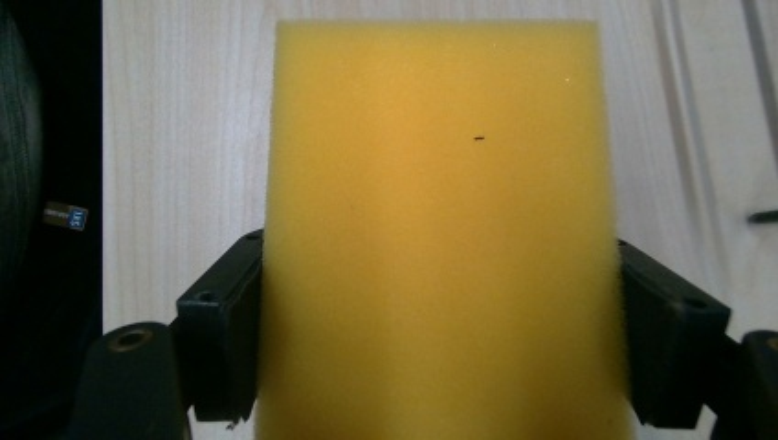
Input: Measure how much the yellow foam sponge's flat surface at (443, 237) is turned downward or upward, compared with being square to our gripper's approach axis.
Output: 26 degrees up
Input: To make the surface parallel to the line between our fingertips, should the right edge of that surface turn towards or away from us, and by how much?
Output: turn it 2 degrees away from us
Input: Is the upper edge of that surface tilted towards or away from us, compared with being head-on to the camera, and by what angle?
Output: 5 degrees away
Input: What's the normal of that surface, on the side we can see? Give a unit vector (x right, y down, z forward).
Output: x=-0.02, y=-0.13, z=-0.99
